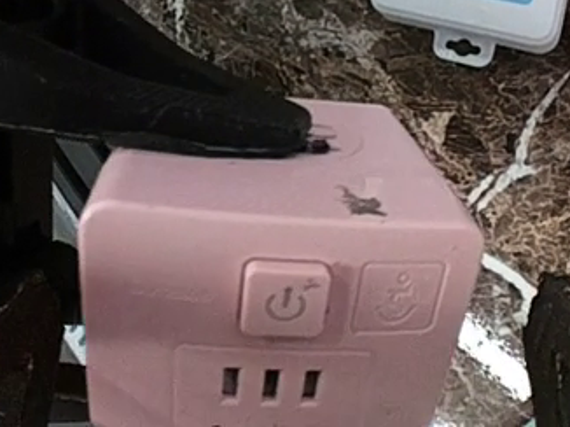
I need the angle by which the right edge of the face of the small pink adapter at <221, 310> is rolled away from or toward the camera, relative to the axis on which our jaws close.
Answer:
away by 5 deg
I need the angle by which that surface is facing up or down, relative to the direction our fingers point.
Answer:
up by 19 deg
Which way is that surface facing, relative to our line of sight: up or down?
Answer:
down
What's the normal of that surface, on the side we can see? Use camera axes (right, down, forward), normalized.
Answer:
[0.07, 0.44, -0.89]
